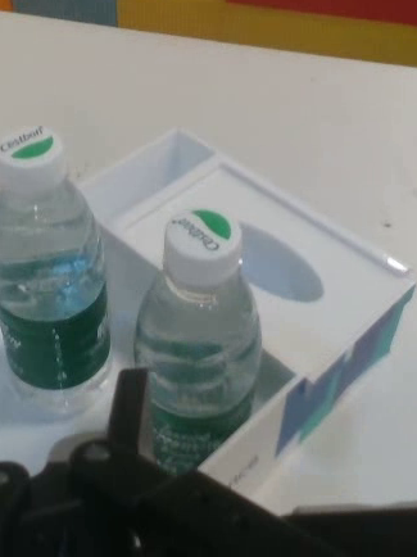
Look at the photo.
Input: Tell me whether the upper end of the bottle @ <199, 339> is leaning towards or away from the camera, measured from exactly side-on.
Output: Towards the camera
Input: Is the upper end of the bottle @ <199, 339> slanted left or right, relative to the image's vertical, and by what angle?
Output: 1 deg right
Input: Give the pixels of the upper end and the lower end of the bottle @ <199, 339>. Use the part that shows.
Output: <201, 210> and <196, 473>
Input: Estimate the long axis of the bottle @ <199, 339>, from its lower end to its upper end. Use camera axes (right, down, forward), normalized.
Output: [0.02, -0.82, -0.58]
